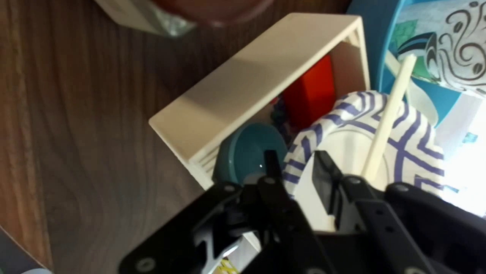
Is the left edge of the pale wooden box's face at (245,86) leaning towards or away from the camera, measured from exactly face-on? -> Away
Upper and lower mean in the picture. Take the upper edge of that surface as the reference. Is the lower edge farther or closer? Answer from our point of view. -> Closer
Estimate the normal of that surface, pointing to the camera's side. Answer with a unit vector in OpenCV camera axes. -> [-0.39, -0.68, -0.62]
